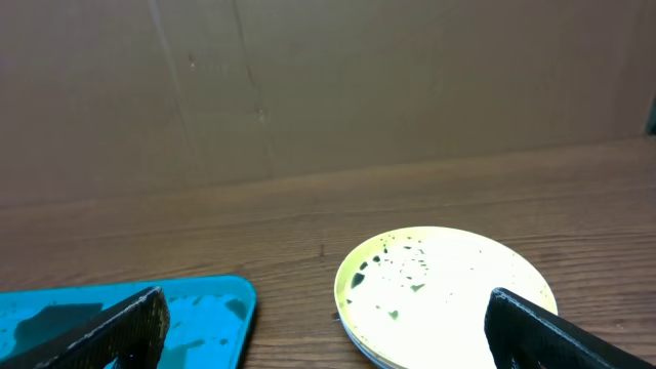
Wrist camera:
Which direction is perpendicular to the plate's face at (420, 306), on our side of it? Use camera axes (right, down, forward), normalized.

[-0.12, -0.88, -0.45]

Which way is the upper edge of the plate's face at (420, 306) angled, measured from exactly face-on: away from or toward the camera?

Away.

